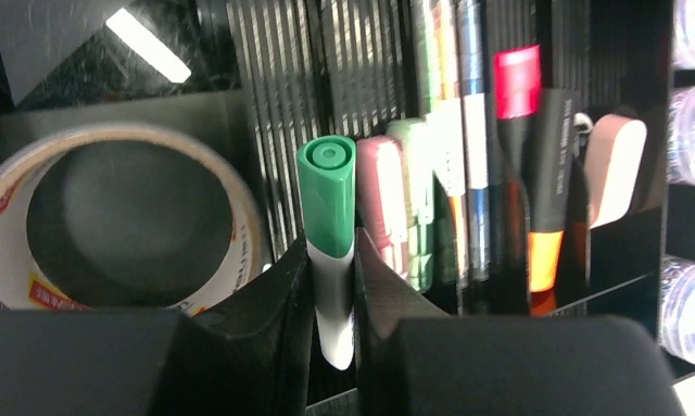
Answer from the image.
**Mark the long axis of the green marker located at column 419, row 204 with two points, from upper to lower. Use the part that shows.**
column 416, row 118 and column 422, row 291

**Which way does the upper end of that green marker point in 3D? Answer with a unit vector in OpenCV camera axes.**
x=-0.09, y=-0.94, z=-0.34

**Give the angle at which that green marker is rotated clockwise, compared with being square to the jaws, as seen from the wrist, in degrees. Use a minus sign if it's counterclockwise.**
-6

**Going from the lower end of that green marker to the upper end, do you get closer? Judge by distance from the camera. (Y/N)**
Y

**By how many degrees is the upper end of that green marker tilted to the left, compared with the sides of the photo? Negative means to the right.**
2

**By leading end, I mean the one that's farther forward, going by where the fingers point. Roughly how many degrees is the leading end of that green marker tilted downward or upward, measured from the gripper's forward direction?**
59 degrees up

